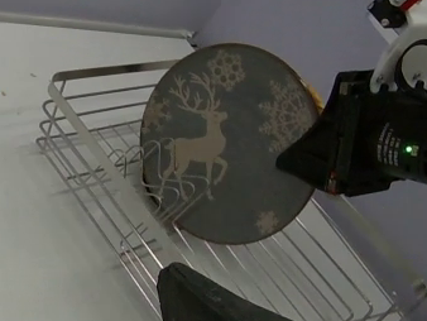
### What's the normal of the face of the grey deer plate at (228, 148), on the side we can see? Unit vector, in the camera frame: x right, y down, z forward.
x=-0.41, y=0.01, z=-0.91

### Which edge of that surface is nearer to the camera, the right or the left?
Right.

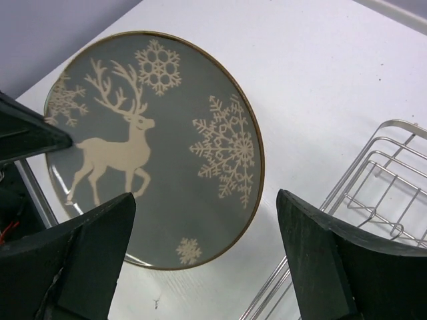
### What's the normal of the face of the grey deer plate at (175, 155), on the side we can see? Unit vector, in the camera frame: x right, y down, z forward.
x=-0.50, y=0.13, z=-0.86

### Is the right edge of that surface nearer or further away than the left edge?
Nearer.

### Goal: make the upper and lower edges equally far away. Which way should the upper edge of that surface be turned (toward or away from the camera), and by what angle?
Turn it 8 deg away from the camera.

